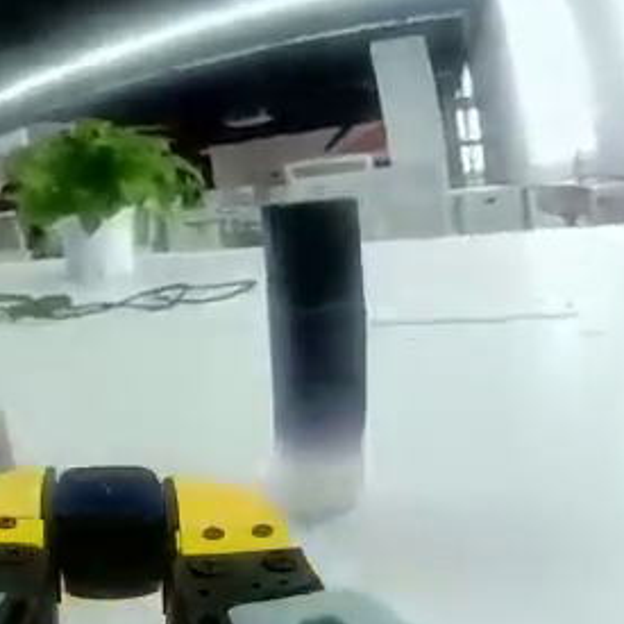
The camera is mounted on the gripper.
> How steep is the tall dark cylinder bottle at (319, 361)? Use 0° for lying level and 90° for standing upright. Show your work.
Ends: upper (310, 198); lower (314, 522)
Axis, lower to upper (right, down, forward): x=-0.05, y=-0.97, z=-0.23
Up: x=-0.06, y=-0.97, z=-0.24
Result: 89°.
